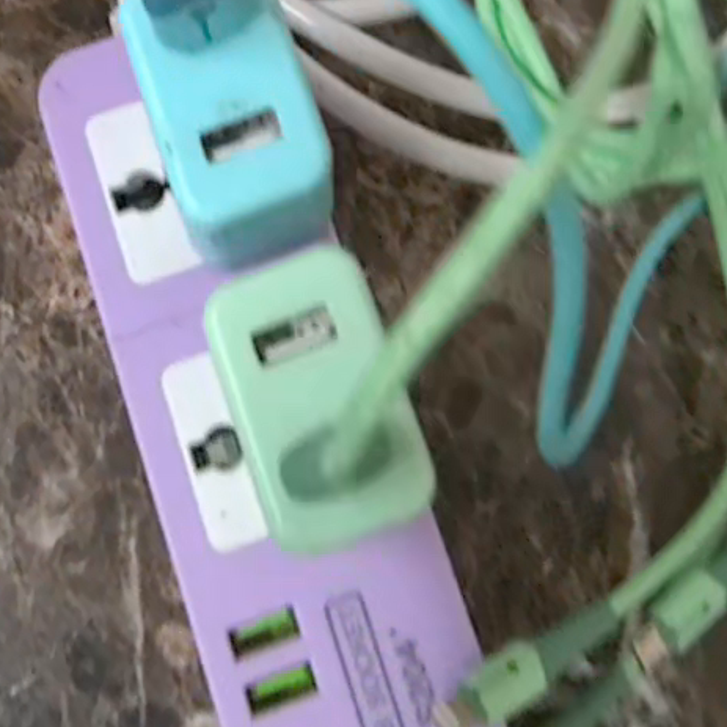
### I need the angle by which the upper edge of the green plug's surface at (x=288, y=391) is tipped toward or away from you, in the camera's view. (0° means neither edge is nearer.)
4 degrees away from me

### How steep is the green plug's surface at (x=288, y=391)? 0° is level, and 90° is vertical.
6 degrees

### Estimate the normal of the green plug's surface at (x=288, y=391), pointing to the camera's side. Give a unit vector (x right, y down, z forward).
(0.01, -0.09, -1.00)

